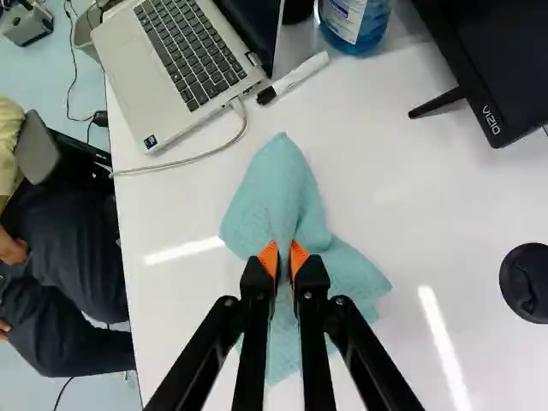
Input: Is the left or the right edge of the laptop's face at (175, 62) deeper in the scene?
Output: Left.
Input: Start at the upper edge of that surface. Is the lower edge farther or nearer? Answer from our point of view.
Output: Nearer.
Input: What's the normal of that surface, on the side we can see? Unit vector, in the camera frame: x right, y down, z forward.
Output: (-0.17, -0.21, -0.96)
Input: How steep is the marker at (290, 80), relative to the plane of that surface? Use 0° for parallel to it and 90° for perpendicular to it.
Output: 0°.
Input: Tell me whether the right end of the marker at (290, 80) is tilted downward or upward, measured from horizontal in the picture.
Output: Up.
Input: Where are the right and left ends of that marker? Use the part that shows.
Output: (328, 55) and (257, 102)
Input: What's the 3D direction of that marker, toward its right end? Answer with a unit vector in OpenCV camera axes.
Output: (0.84, -0.55, -0.03)
